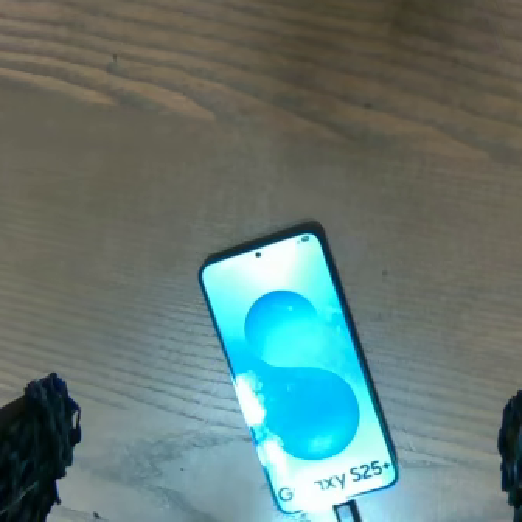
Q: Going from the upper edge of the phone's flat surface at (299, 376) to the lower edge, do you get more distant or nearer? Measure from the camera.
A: more distant
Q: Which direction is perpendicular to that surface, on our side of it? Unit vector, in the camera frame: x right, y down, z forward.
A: x=-0.11, y=0.09, z=-0.99
